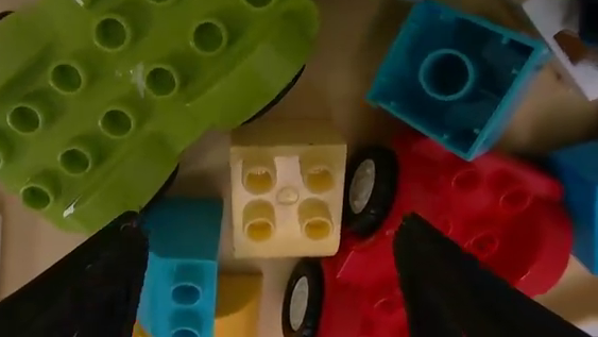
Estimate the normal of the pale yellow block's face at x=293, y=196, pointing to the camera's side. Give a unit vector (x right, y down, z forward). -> x=0.11, y=0.47, z=-0.88
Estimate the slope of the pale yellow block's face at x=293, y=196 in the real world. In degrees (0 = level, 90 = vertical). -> 2 deg
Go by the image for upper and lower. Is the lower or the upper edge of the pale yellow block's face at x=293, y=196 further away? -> Lower
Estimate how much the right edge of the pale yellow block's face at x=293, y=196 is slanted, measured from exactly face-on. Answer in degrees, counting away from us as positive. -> 7
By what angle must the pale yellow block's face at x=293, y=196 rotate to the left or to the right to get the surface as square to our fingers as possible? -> Turn it 3 deg left
